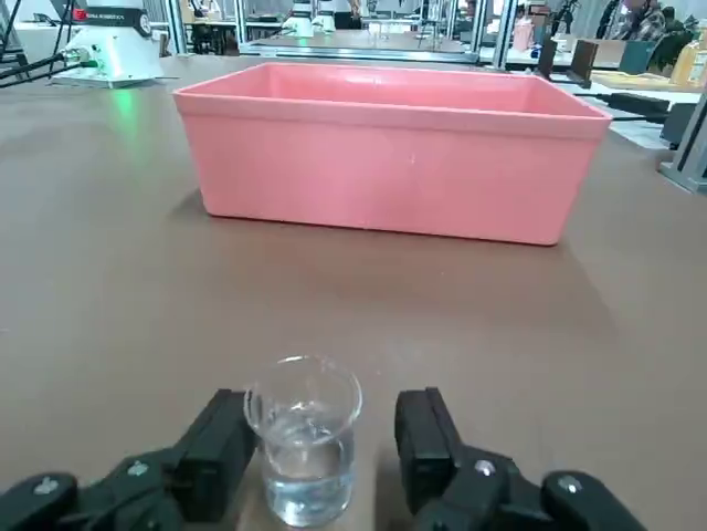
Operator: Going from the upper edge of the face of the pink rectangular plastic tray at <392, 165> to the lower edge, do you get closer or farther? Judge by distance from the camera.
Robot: farther
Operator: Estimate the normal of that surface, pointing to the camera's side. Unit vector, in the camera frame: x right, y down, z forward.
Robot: [-0.14, 0.58, -0.80]
